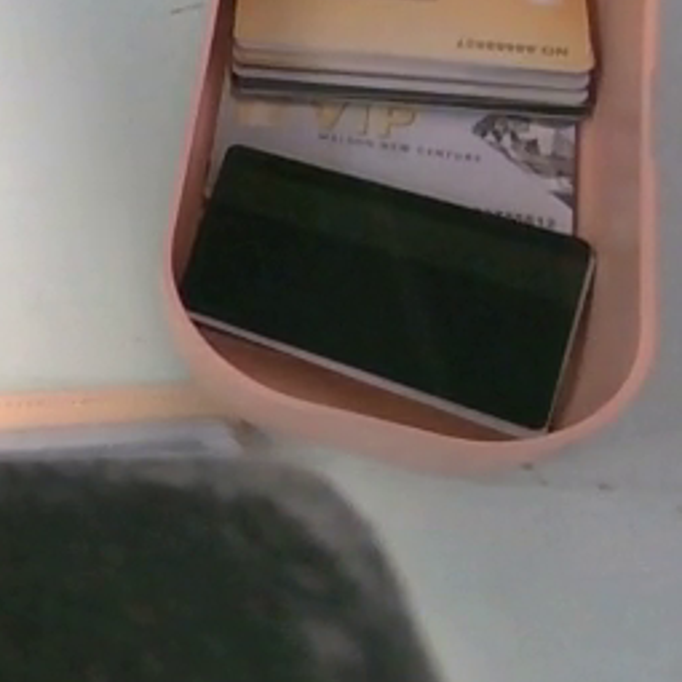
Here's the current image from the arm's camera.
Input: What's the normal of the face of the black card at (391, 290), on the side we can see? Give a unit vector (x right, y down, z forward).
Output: [0.16, -0.30, -0.94]
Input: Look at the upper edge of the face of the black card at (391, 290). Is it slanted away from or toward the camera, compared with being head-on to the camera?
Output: Away
